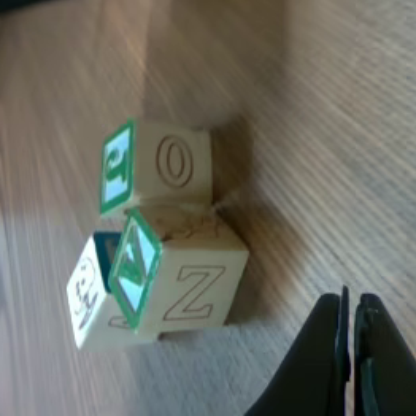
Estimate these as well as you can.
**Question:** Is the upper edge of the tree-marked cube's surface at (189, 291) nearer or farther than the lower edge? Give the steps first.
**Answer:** Normal (right, down, forward): [0.38, 0.44, -0.81]
Result: Nearer.

